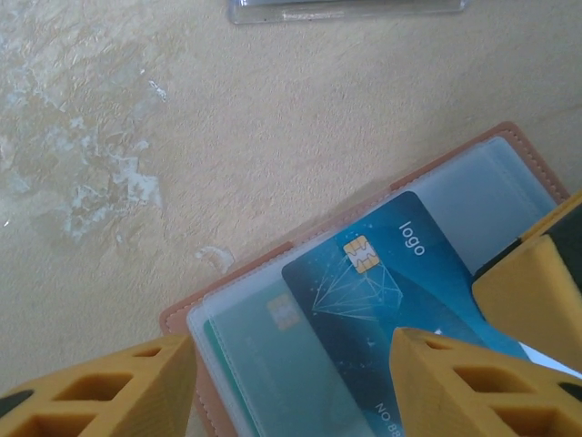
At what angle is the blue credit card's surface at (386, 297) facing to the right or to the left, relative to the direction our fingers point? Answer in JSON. {"direction": "left", "degrees": 9}
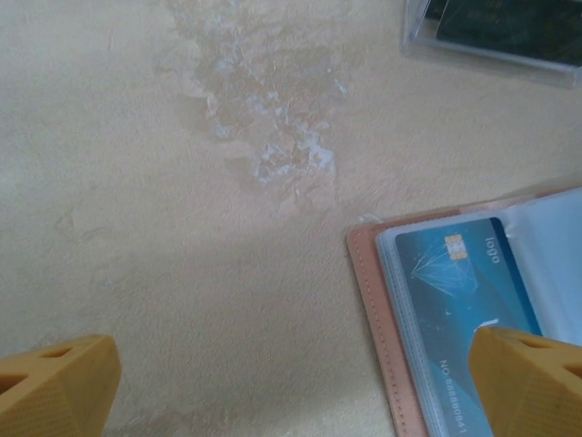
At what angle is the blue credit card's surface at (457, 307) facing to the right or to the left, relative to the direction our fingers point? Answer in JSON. {"direction": "right", "degrees": 7}
